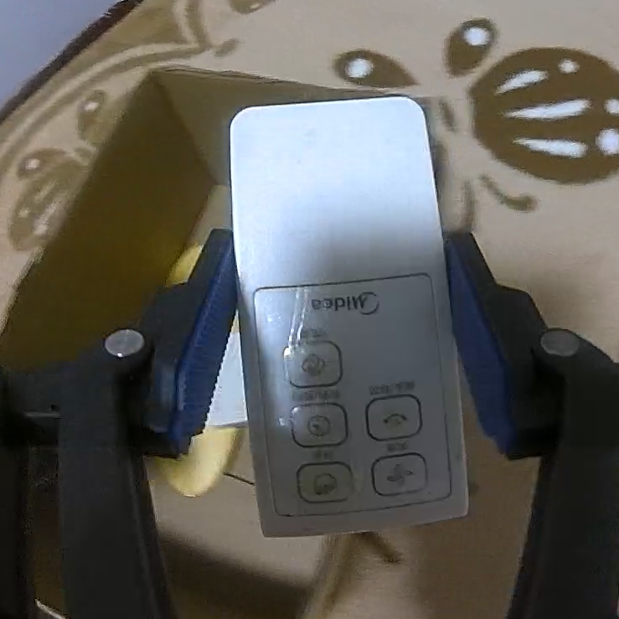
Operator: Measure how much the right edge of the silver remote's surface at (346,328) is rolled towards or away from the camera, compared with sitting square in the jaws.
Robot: 0°.
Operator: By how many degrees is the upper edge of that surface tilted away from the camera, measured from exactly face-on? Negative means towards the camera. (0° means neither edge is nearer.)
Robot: -2
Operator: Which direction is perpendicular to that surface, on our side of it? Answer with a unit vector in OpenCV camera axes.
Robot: x=-0.06, y=0.00, z=-1.00
